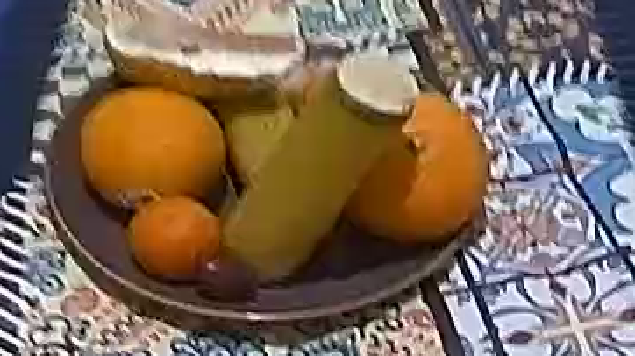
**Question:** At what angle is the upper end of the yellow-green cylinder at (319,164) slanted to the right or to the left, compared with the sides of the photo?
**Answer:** right by 36°

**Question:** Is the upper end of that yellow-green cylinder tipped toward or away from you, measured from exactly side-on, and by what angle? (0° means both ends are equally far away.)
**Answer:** toward by 33°

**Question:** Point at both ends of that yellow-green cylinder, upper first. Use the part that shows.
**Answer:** (394,57) and (243,268)

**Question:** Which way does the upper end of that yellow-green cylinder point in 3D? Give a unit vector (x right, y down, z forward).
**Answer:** (0.46, -0.69, -0.55)

